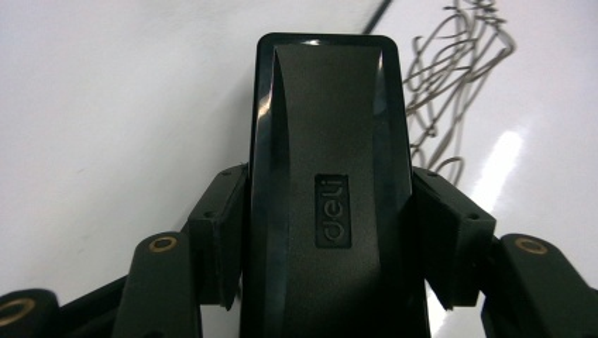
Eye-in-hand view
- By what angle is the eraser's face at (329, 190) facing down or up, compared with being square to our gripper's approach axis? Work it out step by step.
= Normal (right, down, forward): (0.03, -0.30, -0.95)
Fingers: (0.00, -0.30, 0.95)
Result: up by 35°
